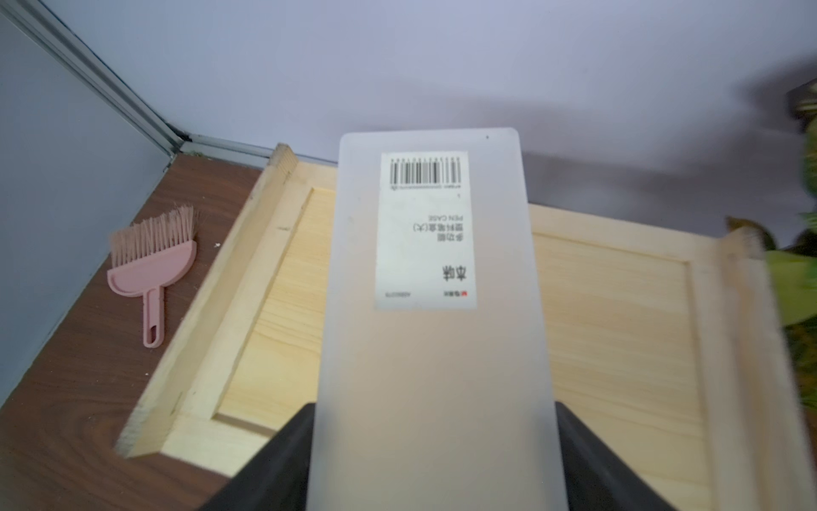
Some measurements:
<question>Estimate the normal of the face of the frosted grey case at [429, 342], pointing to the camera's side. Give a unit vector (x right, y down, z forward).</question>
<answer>x=-0.04, y=-0.35, z=-0.94</answer>
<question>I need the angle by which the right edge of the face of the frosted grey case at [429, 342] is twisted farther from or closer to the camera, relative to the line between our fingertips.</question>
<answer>0 degrees</answer>
